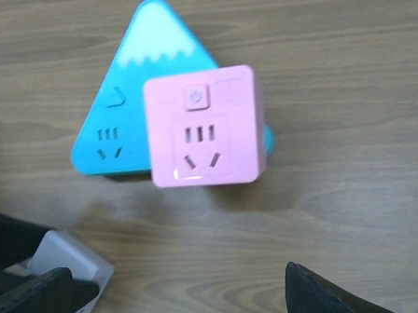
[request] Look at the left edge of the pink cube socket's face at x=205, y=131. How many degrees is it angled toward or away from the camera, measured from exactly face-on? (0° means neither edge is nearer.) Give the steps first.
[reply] Normal (right, down, forward): x=-0.21, y=0.04, z=-0.98
Result: 12 deg away from the camera
